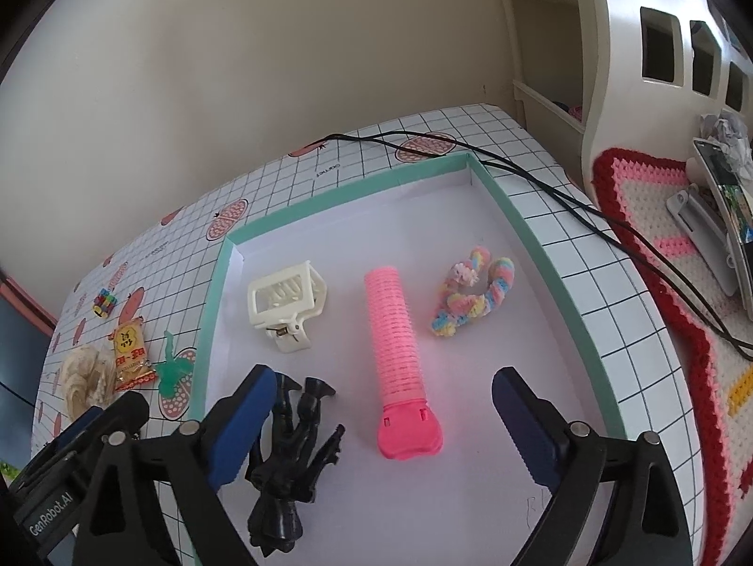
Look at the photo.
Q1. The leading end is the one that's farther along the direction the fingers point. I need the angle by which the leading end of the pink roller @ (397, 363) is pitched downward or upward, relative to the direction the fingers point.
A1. upward by 35°

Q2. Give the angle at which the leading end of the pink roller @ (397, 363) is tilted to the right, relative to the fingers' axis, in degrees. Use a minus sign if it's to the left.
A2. -9

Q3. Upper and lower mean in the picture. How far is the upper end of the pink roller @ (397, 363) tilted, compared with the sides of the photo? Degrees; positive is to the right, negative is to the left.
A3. -10

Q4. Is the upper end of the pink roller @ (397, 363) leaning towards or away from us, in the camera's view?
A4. away from us

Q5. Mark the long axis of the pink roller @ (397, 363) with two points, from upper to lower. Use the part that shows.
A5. (380, 267) and (413, 458)

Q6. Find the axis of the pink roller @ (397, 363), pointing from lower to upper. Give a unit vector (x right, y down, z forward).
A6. (-0.12, -0.75, 0.65)

